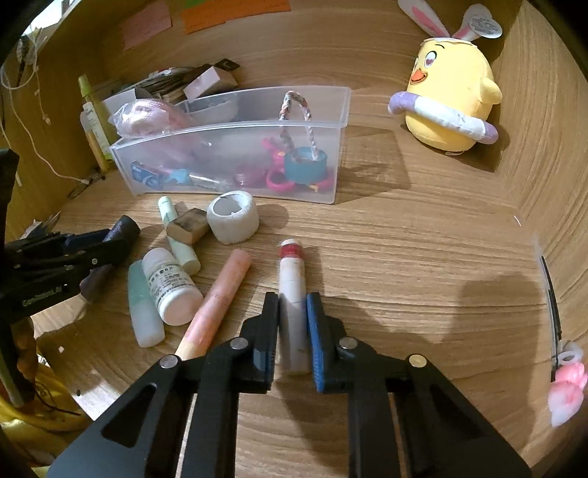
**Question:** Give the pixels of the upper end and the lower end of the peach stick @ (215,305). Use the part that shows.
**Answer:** (245,250) and (186,361)

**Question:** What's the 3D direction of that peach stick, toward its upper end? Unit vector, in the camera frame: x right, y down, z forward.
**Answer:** (0.30, -0.70, 0.64)

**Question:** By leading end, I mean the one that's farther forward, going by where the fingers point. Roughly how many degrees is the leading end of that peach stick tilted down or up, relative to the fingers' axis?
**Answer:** Up by 34 degrees

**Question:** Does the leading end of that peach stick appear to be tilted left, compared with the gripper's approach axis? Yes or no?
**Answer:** No

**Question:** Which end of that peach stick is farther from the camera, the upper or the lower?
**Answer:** The upper end

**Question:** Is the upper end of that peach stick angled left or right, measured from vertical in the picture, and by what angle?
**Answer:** Right by 28 degrees

